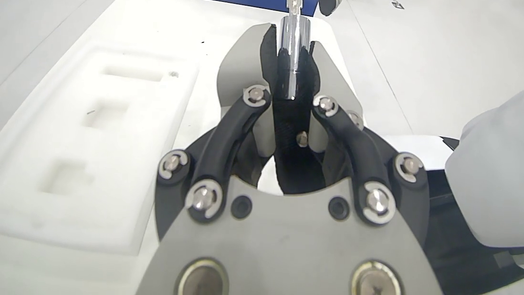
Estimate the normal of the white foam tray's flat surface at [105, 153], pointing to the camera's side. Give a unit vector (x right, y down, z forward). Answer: x=0.09, y=-0.46, z=-0.88
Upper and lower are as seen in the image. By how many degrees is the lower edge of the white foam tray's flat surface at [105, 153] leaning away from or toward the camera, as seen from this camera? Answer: toward by 31°
